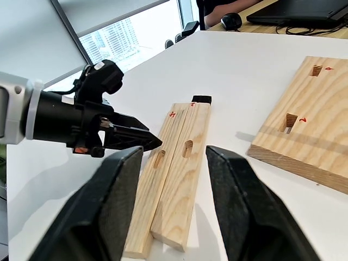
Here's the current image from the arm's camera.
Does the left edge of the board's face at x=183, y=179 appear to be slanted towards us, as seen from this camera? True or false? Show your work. Normal (right, down, forward): [-0.21, -0.70, -0.69]
Result: false
